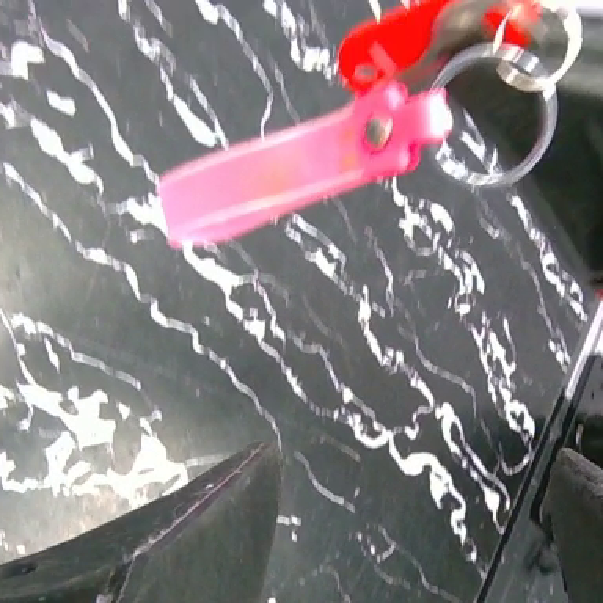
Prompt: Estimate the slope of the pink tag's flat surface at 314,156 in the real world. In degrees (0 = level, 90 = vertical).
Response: 65°

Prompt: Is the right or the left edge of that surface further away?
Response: left

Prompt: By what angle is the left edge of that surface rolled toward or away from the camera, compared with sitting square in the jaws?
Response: away by 15°

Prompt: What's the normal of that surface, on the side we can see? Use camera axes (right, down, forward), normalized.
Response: x=-0.45, y=0.01, z=-0.89

